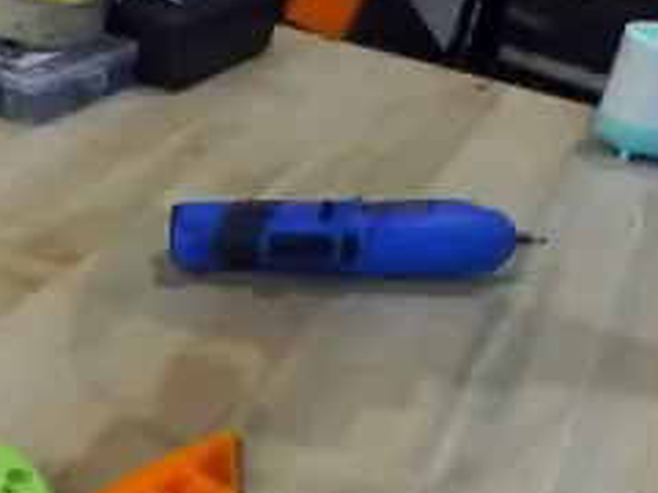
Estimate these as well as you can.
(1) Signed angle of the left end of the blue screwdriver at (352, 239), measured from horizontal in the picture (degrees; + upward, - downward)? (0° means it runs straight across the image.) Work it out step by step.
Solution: Ends: left (171, 234); right (541, 244)
Result: 1
